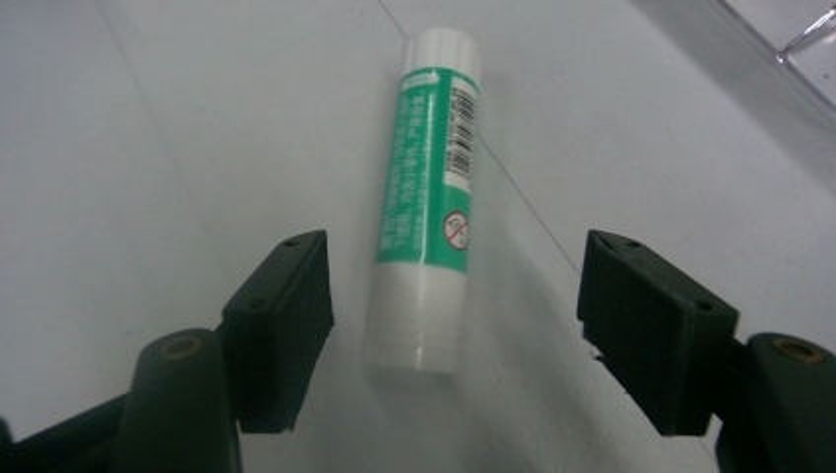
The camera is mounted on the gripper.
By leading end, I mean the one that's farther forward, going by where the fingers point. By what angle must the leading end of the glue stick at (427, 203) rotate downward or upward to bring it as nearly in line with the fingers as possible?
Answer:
turn it down by 57°
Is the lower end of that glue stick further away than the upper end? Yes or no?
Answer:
no
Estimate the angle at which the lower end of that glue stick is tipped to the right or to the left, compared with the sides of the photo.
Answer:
left by 5°
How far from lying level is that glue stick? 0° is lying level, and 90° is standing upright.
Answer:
1°
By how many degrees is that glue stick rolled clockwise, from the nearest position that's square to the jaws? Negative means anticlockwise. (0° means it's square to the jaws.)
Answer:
6
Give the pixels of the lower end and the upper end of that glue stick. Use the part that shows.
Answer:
(412, 368) and (443, 29)
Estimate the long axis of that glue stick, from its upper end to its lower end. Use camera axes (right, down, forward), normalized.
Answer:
(-0.09, 0.96, -0.26)
